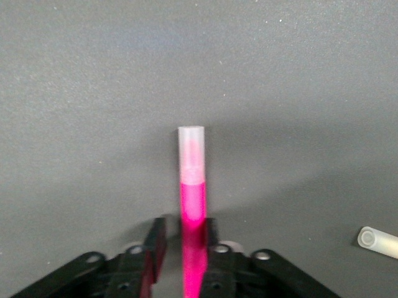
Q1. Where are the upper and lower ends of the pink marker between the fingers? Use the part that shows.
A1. [189, 126] and [196, 297]

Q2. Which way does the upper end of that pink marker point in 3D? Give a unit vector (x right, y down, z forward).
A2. [-0.04, -1.00, -0.09]

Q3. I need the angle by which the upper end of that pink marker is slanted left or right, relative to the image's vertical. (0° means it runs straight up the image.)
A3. left by 2 deg

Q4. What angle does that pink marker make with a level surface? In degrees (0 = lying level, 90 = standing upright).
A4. 4 deg

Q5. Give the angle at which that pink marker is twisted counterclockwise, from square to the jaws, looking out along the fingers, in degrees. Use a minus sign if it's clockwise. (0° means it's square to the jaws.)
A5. 1

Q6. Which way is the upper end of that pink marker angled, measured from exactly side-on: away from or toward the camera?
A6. toward

